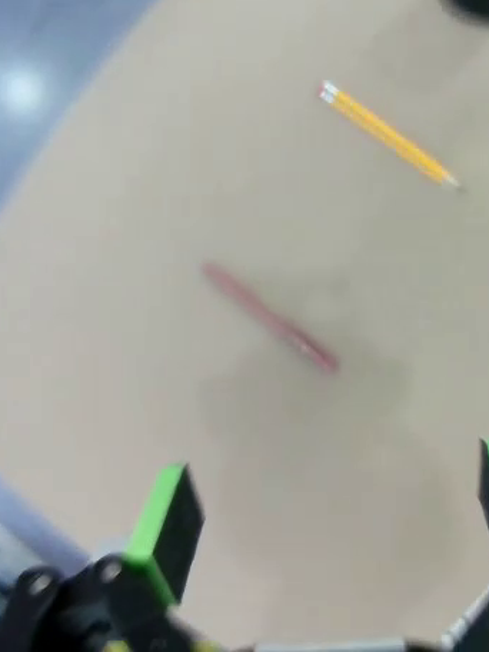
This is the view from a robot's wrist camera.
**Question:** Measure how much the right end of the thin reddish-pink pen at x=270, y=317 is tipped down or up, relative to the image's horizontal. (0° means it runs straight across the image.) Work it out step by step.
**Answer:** Ends: right x=337, y=369; left x=203, y=265
Result: 38° down

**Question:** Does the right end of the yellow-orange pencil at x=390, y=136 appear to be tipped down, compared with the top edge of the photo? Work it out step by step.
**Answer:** Ends: right x=457, y=189; left x=320, y=87
Result: Yes

